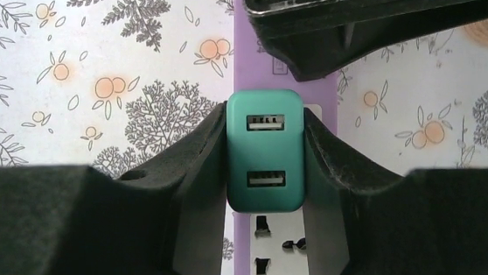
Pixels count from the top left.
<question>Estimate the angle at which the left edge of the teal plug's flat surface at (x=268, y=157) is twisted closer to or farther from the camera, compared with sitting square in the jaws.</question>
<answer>2° farther</answer>
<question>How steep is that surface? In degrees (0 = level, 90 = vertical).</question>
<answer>11°</answer>
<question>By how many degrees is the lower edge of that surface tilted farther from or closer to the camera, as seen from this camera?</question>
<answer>3° farther</answer>
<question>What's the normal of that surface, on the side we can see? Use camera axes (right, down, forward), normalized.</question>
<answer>x=-0.11, y=0.00, z=-0.99</answer>
